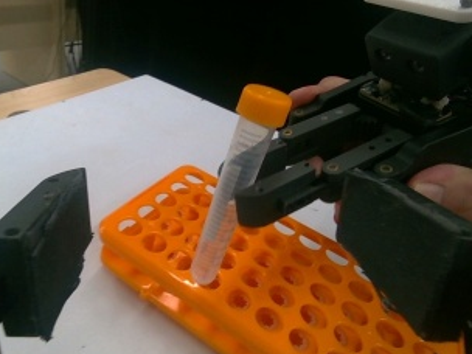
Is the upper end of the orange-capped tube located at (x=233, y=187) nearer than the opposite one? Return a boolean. True
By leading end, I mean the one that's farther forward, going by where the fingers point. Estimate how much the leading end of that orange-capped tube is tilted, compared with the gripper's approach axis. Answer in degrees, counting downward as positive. 71
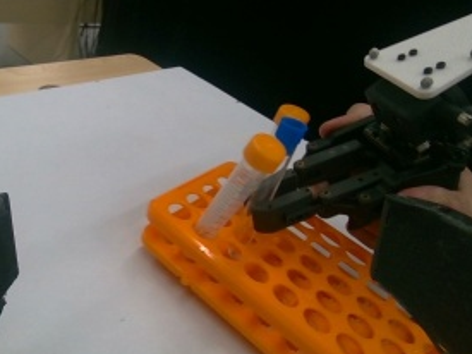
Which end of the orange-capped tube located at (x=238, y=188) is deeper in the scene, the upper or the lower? Lower
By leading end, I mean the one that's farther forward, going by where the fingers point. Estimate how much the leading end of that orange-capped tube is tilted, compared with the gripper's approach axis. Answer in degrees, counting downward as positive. 56
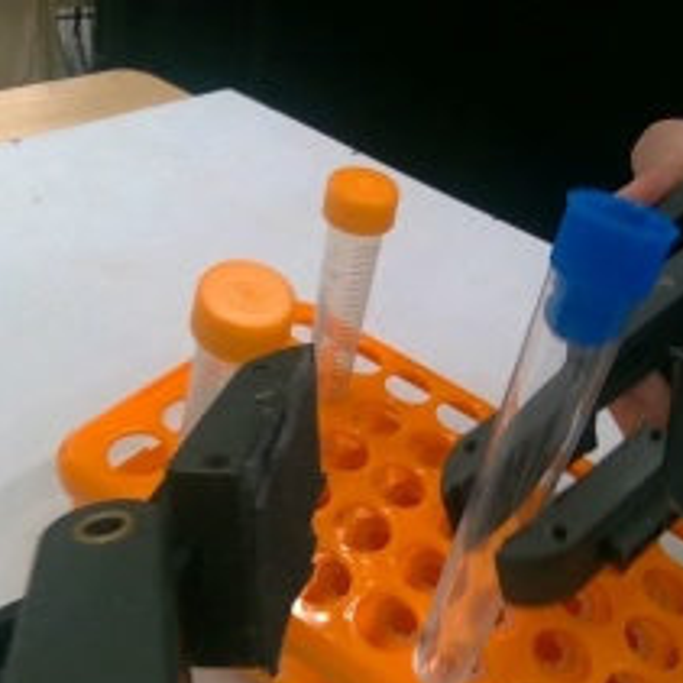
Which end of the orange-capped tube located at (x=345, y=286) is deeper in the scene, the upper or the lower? Lower
